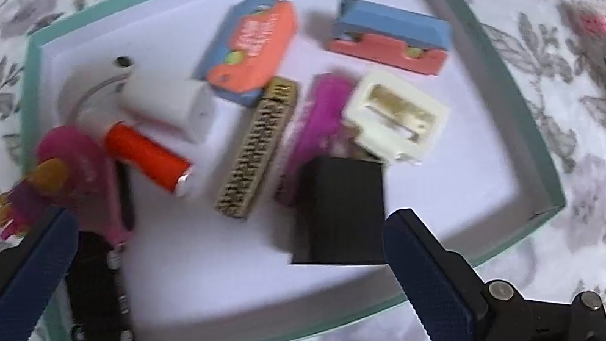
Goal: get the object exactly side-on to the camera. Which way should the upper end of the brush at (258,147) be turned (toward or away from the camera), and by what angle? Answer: turn it 15° toward the camera
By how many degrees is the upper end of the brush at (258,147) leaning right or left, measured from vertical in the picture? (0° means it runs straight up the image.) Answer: 23° right
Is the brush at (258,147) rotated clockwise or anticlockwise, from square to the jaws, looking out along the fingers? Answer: clockwise
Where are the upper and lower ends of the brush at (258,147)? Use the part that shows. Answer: (287,77) and (228,217)
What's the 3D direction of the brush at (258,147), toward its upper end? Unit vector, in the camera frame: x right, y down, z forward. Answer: [0.34, -0.91, 0.23]
